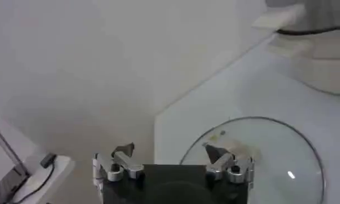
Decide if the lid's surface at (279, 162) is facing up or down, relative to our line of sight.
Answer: Up.
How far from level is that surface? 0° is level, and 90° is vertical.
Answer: 1 degree.
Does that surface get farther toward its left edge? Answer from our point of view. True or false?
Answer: True.
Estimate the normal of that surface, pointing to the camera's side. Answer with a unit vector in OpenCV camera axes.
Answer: x=-0.60, y=-0.69, z=-0.41
